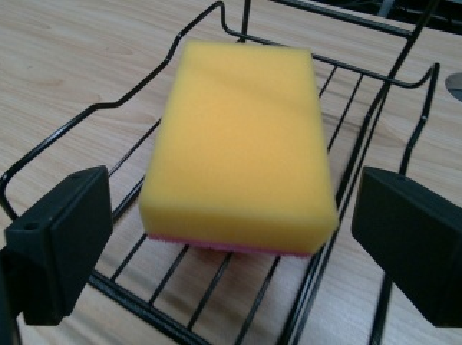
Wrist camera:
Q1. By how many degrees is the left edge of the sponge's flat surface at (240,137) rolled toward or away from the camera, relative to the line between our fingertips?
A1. 1 degree away

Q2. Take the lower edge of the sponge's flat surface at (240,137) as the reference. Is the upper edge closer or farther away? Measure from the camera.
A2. farther away

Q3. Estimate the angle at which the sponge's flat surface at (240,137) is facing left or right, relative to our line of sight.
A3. 6 degrees right

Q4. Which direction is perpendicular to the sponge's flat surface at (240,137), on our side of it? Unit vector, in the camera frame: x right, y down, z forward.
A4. x=0.06, y=-0.59, z=-0.81

